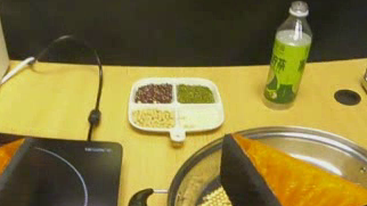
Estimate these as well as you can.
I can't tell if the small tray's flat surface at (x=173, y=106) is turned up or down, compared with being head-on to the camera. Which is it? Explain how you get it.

Normal (right, down, forward): [0.03, -0.75, -0.66]
Result: Up.

